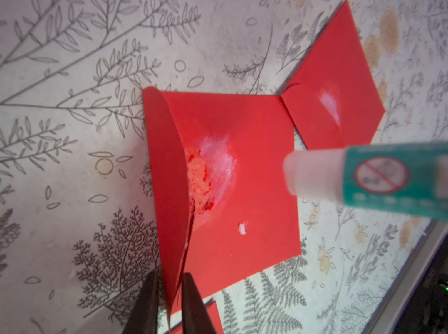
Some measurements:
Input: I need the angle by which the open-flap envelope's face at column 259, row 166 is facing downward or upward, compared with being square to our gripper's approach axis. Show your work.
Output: Normal (right, down, forward): (0.62, 0.04, -0.78)
Fingers: (-0.23, -0.42, 0.88)
Result: 23 degrees up
